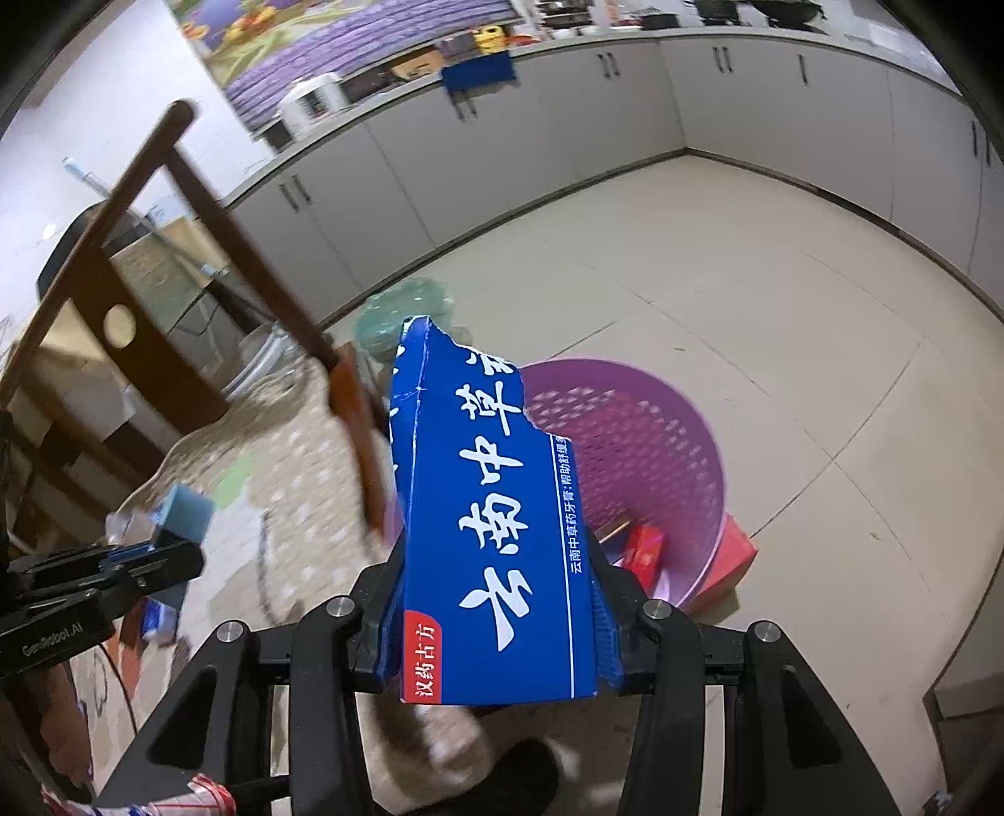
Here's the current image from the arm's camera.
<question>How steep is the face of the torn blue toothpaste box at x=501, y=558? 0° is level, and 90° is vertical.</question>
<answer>37 deg.</answer>
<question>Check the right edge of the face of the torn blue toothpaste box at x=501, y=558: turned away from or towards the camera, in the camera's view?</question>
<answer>Away.</answer>
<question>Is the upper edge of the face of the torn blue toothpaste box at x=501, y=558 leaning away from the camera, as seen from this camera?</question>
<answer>Yes.</answer>
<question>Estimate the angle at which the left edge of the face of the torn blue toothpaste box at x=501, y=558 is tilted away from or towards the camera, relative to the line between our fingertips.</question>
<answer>Towards by 16 deg.</answer>
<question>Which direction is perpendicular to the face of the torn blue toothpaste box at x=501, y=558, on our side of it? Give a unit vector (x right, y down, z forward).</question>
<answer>[0.30, -0.58, -0.76]</answer>
